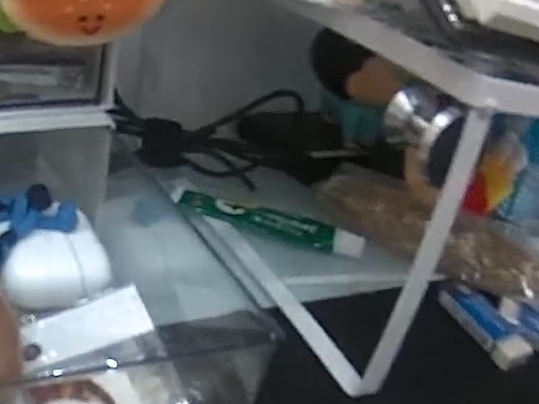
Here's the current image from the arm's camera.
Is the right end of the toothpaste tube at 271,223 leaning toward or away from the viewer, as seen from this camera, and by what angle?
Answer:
1 deg away from the viewer
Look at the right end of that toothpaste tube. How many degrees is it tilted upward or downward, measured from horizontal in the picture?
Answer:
16 deg downward
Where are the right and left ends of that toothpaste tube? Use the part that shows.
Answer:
363,250 and 178,198
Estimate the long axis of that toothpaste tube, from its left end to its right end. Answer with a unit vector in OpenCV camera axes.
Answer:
x=0.97, y=0.25, z=0.01
